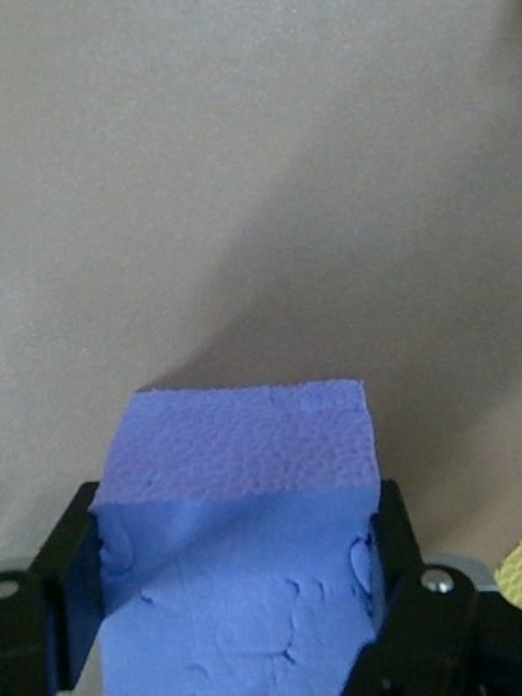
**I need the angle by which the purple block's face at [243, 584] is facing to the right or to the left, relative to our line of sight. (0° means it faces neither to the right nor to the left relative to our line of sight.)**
Left by 5°

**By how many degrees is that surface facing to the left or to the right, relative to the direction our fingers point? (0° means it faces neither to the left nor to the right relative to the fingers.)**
Left by 1°

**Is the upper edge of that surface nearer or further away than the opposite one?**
Nearer

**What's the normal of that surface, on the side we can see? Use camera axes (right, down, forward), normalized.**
[-0.05, 0.23, -0.97]

